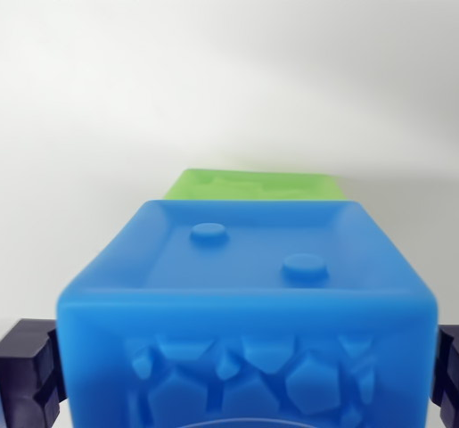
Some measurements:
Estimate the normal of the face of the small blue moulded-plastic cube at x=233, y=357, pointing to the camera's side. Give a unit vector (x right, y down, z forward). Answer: (-0.05, 0.28, -0.96)
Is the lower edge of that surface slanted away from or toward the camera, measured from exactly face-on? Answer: away
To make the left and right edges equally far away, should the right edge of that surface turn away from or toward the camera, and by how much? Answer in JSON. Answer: {"turn": "away", "degrees": 2}
